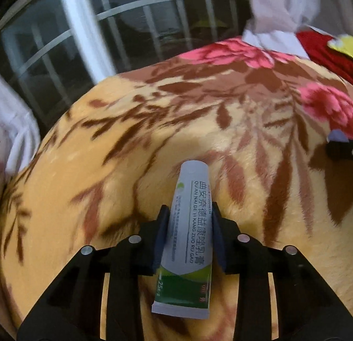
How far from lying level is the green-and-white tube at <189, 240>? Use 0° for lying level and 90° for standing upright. 6 deg
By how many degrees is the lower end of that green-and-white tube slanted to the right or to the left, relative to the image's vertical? 5 deg to the left
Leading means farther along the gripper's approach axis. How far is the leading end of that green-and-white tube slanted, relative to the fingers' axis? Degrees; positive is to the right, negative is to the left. 6
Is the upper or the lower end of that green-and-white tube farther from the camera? the upper end
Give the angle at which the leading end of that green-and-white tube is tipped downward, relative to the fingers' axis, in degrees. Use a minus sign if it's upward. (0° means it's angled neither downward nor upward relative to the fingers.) -35
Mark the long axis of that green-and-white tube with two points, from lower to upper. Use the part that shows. <181, 317> and <196, 160>
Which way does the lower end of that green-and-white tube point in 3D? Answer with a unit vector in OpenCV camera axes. (-0.14, 0.77, -0.63)
